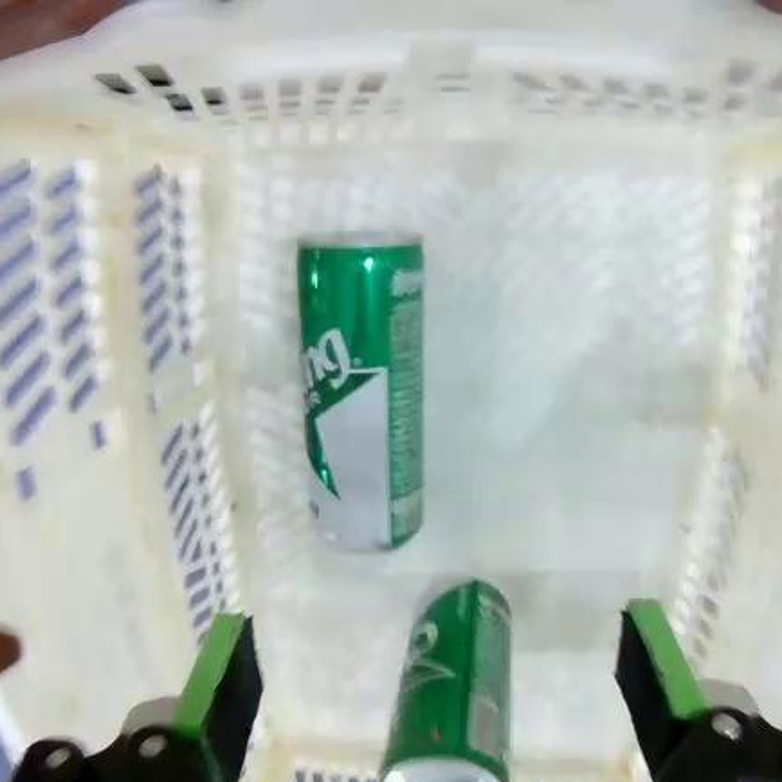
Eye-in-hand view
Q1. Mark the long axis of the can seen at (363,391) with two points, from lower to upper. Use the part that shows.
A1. (370,549) and (358,232)

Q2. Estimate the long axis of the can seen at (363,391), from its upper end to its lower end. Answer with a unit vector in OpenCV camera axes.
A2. [0.02, 0.94, 0.33]

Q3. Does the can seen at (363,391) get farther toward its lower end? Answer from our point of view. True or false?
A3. true

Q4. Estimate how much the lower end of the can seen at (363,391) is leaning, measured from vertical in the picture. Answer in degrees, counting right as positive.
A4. 2

